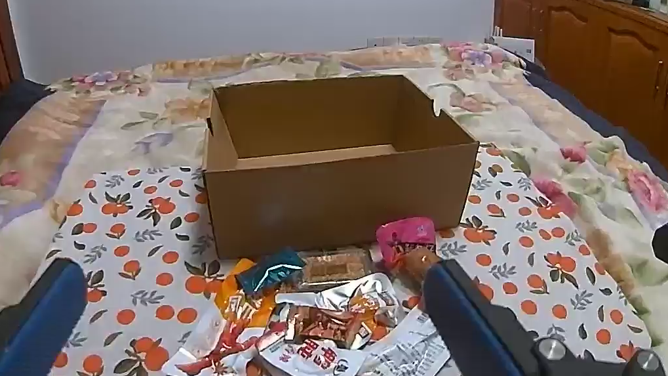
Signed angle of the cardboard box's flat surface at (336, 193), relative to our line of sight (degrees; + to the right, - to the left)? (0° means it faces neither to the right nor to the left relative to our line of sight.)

18

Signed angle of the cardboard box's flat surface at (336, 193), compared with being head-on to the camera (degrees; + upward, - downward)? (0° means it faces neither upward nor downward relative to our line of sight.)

-38

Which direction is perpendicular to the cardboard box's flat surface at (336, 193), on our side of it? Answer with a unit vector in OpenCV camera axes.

(0.24, 0.58, -0.78)

